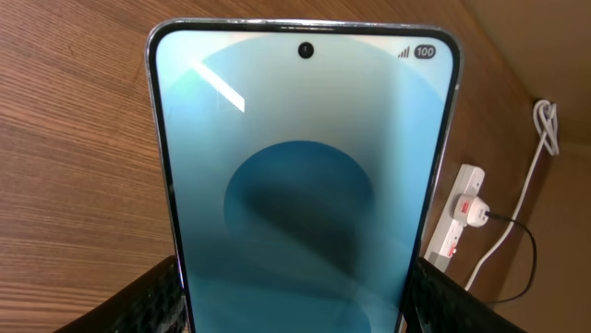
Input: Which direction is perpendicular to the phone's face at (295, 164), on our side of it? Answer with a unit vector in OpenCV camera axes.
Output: [0.02, 0.35, -0.94]
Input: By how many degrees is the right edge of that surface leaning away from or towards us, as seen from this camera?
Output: Away by 1 degree
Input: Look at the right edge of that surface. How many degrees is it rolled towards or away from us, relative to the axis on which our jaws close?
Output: Away by 1 degree
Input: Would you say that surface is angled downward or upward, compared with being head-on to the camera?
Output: Down
